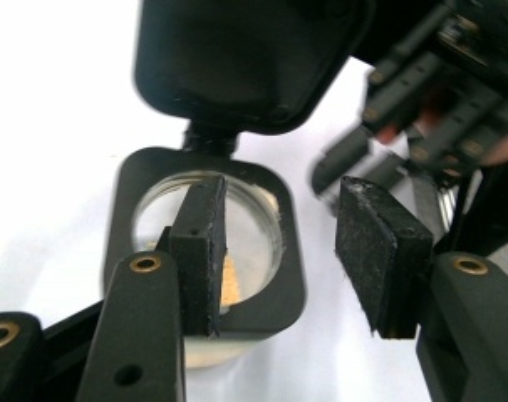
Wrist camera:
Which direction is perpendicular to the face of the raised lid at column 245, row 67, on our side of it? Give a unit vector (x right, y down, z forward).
(0.06, 0.83, -0.55)
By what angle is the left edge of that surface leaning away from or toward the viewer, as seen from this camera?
Toward by 3 deg.
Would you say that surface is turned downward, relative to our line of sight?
Yes.
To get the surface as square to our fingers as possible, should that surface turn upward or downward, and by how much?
Turn it up by 39 deg.
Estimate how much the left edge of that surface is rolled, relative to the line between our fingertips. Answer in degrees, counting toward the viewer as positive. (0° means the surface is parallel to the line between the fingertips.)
3
